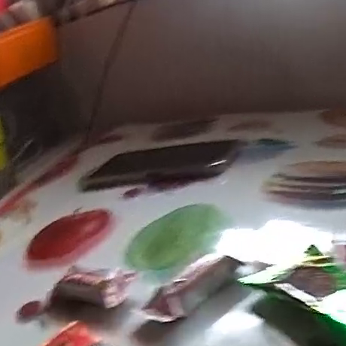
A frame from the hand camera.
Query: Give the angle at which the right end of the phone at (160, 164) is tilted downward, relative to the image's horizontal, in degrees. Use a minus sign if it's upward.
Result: -8
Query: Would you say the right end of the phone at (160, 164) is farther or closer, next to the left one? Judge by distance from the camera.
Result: Closer.
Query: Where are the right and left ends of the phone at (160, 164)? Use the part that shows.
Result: (243, 154) and (78, 179)
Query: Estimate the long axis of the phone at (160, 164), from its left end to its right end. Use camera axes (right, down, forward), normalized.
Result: [0.90, -0.10, -0.42]
